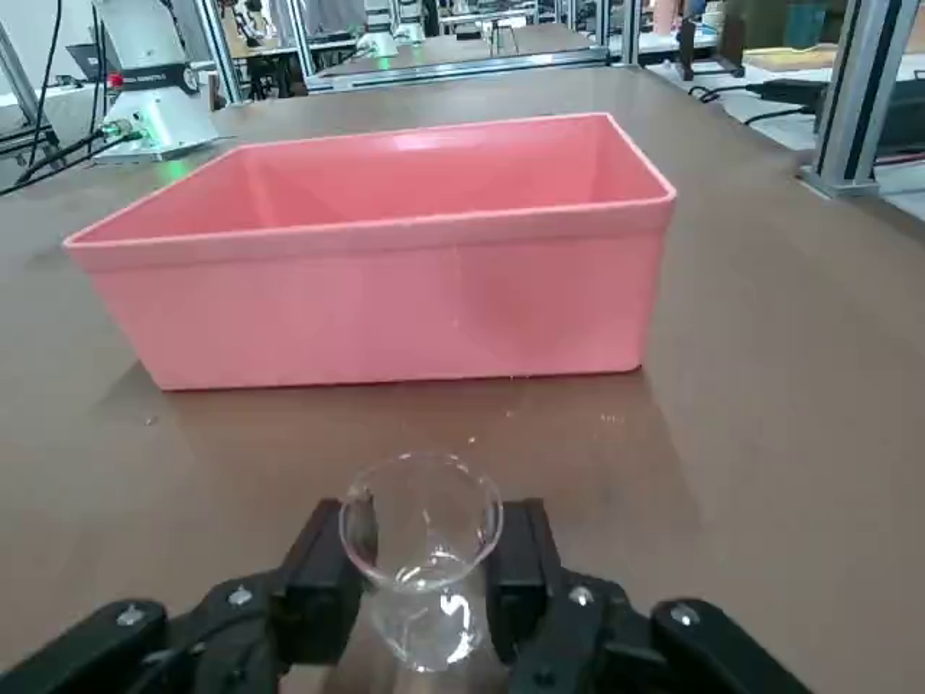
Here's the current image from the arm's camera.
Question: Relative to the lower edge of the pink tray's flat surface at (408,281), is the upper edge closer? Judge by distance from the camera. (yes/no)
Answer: Yes.

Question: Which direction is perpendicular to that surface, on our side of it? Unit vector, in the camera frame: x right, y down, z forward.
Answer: [-0.06, 0.60, -0.79]

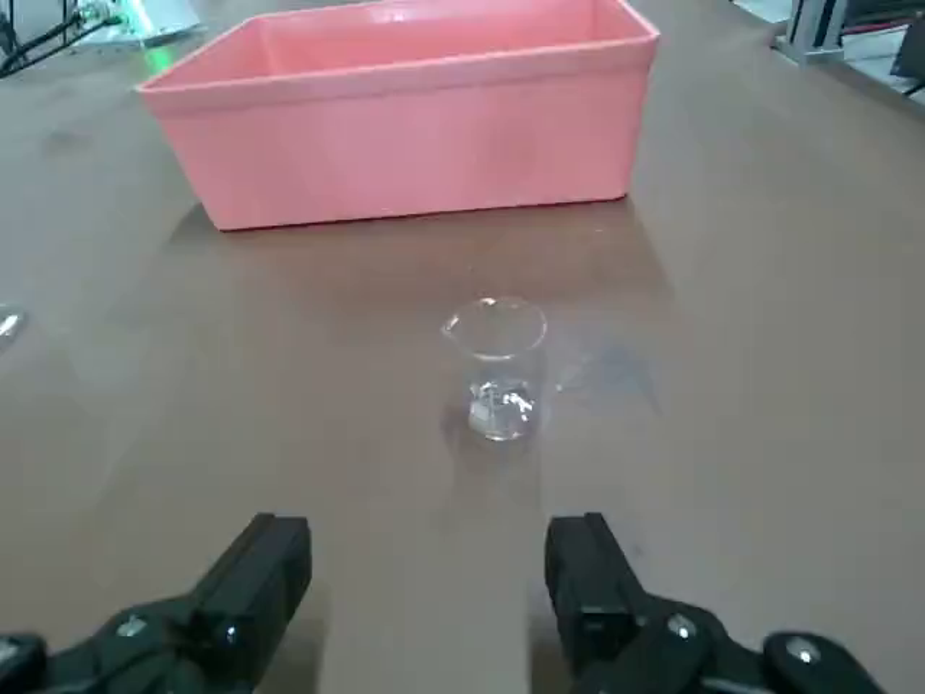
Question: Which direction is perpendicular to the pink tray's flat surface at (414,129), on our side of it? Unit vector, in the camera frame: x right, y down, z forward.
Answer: [-0.02, 0.72, -0.70]

